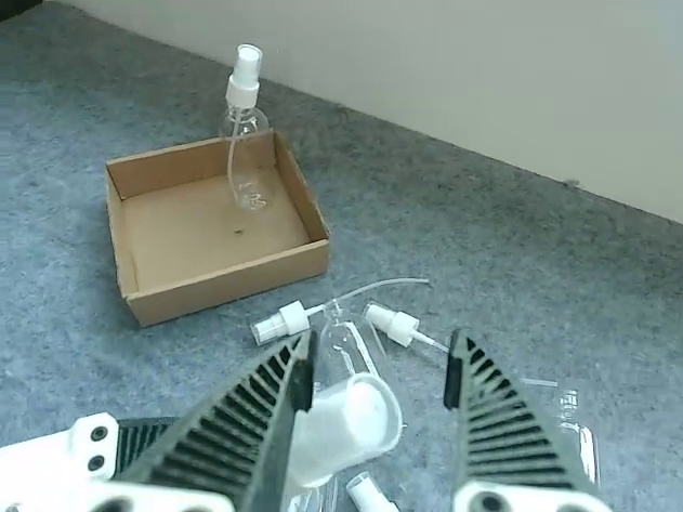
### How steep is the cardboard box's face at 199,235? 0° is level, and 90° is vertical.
1°

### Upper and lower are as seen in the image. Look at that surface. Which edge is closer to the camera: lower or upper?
lower

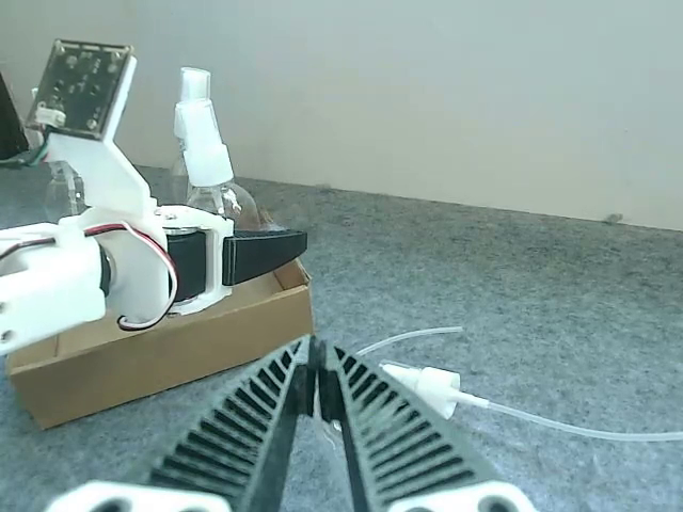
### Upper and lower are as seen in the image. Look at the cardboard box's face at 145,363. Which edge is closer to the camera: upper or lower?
upper

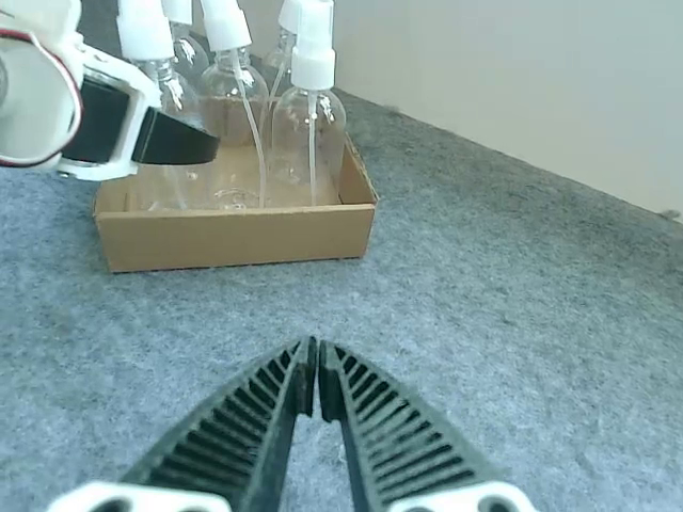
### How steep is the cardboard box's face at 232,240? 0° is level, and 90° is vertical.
87°

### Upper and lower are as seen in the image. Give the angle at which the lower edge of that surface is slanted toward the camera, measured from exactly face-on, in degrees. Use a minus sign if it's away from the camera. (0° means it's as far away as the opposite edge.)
-42

